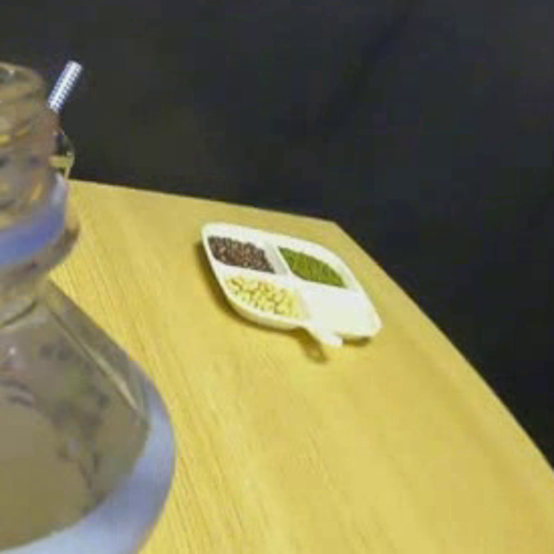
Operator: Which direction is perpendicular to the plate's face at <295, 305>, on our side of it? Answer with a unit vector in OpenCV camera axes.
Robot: (0.36, -0.81, -0.47)
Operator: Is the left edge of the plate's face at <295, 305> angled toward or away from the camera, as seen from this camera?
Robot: Toward the camera.
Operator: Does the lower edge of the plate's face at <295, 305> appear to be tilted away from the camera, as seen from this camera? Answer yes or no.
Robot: No.
